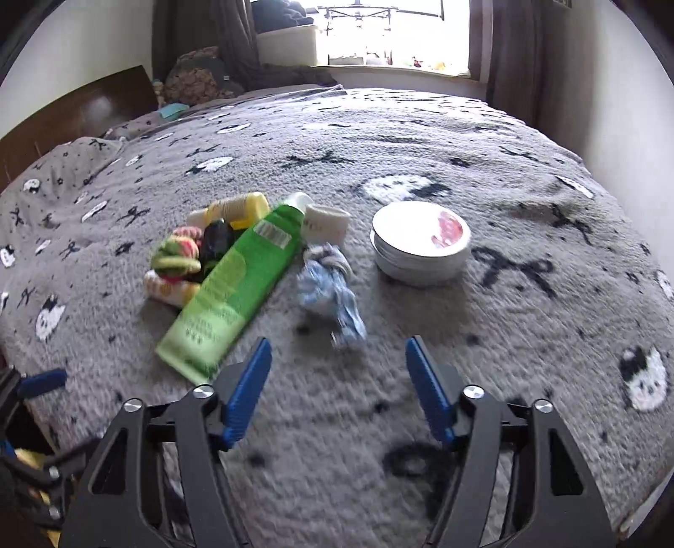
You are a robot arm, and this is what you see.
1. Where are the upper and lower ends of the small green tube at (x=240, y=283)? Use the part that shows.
(x=310, y=198) and (x=177, y=371)
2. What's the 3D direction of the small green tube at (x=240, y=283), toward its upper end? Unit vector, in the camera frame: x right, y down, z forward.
(0.40, -0.71, 0.57)
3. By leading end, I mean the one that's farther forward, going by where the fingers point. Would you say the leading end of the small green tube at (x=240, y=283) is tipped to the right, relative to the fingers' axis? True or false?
true
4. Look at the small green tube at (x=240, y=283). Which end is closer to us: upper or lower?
the lower end
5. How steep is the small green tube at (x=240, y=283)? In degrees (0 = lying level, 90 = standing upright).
3°
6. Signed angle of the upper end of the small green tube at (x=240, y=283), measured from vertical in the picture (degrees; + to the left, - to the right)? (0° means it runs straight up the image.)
-37
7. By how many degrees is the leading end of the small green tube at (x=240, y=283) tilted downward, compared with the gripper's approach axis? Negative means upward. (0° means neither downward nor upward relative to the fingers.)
-37
